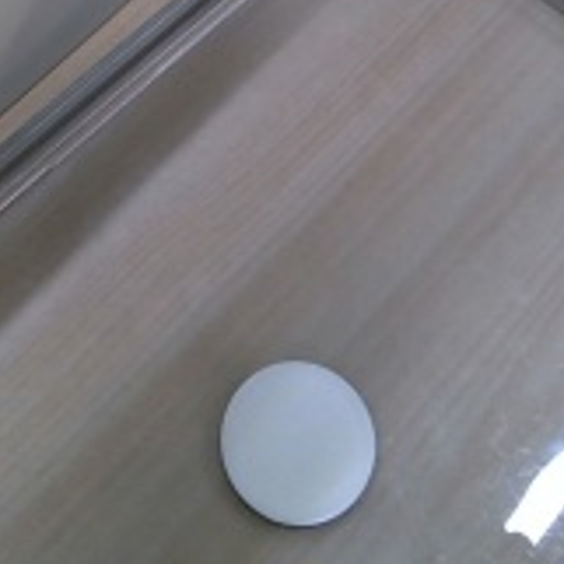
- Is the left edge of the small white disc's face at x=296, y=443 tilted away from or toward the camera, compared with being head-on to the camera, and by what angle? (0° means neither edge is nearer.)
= 6 deg toward the camera
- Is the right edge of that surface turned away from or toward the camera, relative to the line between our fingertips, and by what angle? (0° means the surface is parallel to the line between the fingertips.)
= 0 deg
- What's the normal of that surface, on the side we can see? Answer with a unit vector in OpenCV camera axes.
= (0.09, -0.18, -0.98)
